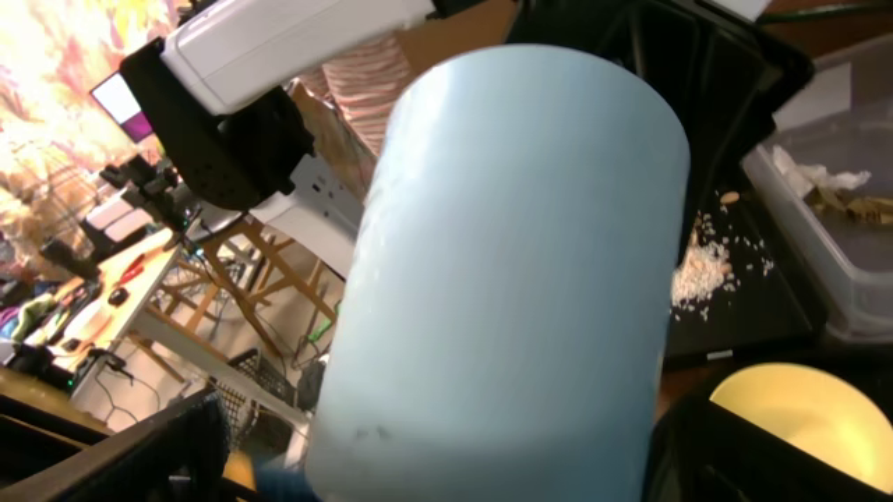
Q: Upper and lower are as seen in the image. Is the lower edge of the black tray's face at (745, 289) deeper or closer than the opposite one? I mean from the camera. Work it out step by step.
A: Normal (right, down, forward): x=-0.47, y=-0.65, z=-0.59
Result: Closer
